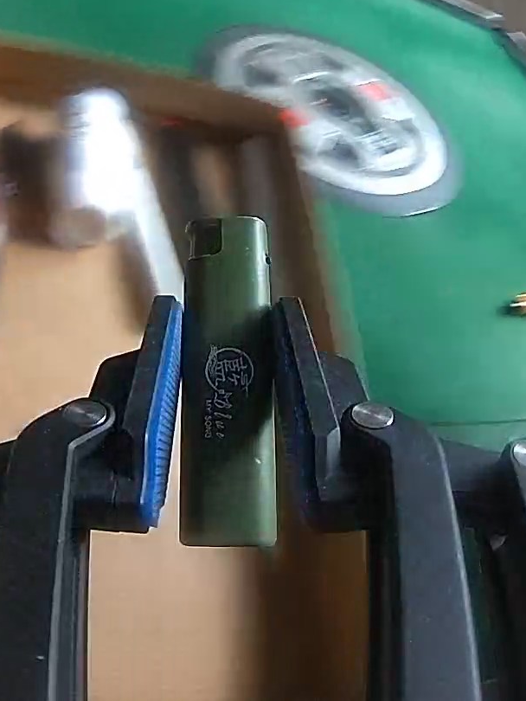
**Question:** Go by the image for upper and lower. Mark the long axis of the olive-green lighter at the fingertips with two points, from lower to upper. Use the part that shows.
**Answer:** column 223, row 546 and column 229, row 216

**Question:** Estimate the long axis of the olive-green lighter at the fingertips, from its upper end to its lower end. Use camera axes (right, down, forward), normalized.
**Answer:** (0.01, 0.98, -0.18)

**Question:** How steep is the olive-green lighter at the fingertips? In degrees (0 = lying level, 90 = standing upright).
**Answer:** 18 deg

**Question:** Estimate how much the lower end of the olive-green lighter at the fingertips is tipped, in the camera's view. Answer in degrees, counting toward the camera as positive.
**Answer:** 7

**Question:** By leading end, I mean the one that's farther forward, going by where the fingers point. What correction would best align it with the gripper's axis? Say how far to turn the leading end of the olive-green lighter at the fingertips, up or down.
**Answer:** Turn it 46 deg down

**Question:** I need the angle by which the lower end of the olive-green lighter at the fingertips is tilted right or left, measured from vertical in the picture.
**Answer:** 1 deg left

